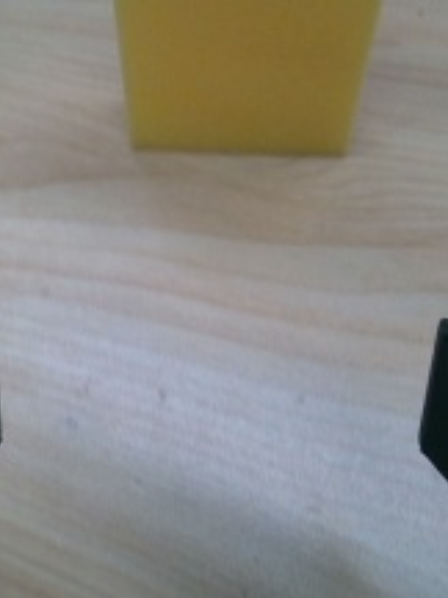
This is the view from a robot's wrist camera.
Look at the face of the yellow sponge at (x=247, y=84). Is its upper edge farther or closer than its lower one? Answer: closer
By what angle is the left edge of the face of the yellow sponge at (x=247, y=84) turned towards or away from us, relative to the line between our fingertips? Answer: away by 7 degrees
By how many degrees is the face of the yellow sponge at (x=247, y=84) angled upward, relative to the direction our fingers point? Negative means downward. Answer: -40
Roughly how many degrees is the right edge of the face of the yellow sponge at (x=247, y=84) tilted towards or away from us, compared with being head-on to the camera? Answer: towards by 2 degrees
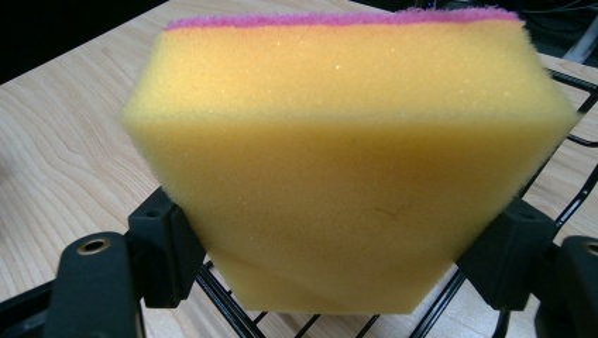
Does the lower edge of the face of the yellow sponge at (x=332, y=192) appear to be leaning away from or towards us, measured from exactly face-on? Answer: away
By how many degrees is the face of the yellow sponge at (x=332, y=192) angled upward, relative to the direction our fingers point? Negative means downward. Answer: -33
